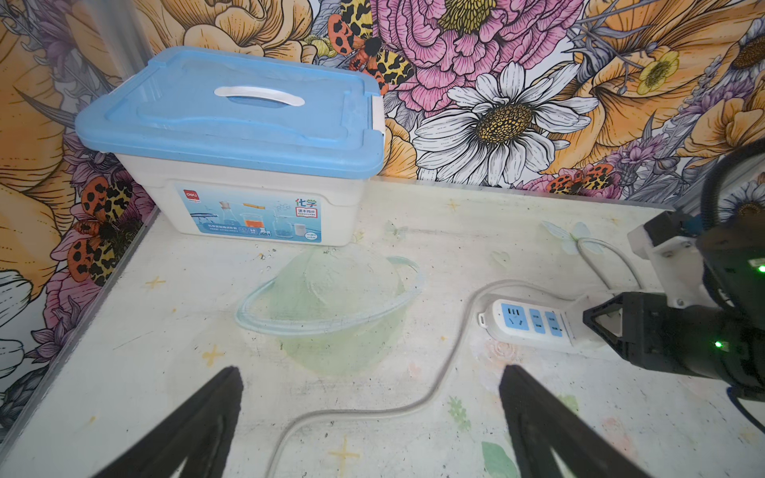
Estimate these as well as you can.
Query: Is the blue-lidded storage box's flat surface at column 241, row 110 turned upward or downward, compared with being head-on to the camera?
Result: Up.
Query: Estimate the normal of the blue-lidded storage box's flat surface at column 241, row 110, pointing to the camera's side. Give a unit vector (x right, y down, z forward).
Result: [0.15, -0.63, -0.76]
